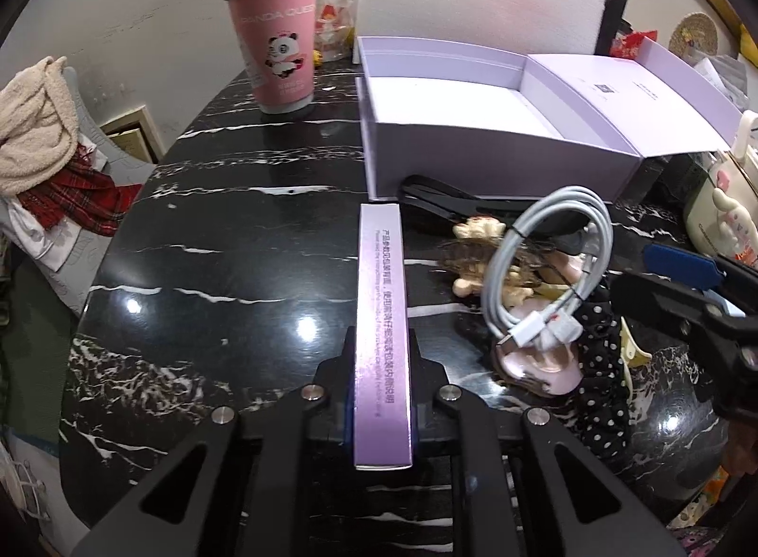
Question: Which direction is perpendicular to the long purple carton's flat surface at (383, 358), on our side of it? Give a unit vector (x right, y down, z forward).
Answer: (0.00, -0.50, -0.87)

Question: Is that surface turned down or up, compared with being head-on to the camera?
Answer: Up

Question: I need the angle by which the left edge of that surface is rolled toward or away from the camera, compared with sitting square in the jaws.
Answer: Away by 1 deg

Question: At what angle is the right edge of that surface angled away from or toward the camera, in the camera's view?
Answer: Away by 1 deg

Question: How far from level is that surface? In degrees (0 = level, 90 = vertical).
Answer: 1 deg

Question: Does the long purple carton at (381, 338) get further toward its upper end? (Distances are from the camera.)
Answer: Yep

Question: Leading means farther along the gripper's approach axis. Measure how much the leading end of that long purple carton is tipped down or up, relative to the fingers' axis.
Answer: Up by 42 deg

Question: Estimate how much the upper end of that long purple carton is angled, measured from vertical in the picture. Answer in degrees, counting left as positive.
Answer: 0

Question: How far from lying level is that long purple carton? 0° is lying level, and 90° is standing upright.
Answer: 0 deg

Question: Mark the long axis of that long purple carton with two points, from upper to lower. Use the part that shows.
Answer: (380, 204) and (382, 470)

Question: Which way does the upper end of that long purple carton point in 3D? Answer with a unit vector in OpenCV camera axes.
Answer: (0.00, -0.87, 0.50)

